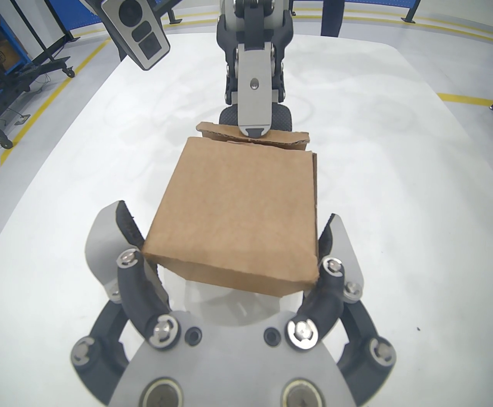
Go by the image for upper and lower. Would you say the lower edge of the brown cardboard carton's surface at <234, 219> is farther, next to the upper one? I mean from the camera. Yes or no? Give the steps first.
Normal (right, down, forward): x=0.04, y=-0.53, z=-0.85
Result: No
